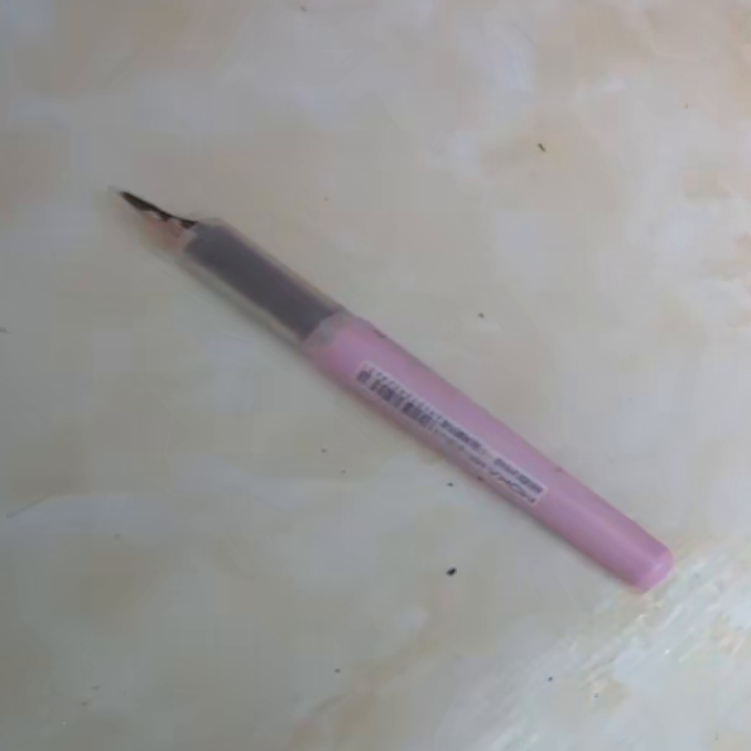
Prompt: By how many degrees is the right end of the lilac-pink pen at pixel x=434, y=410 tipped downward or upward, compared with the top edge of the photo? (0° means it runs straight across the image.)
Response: down by 36°

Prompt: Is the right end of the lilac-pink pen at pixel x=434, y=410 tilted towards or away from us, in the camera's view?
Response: towards

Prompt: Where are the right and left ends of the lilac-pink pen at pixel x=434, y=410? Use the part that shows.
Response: x=664, y=577 and x=128, y=188

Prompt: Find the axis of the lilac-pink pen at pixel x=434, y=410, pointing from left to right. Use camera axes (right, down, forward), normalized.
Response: (0.73, 0.64, -0.25)

